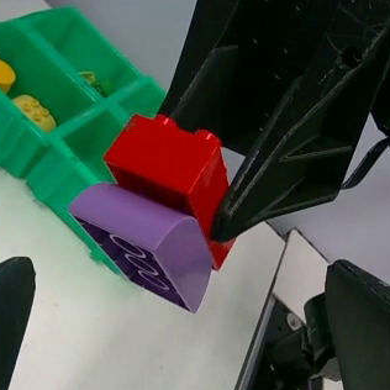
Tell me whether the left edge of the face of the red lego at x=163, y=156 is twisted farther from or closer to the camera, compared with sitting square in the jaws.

farther from the camera

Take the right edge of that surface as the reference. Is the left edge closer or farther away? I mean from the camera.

farther away

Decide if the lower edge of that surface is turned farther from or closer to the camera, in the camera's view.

closer to the camera

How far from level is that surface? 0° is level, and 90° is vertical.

50 degrees

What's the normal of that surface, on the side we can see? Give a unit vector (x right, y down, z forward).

(-0.15, -0.48, -0.87)

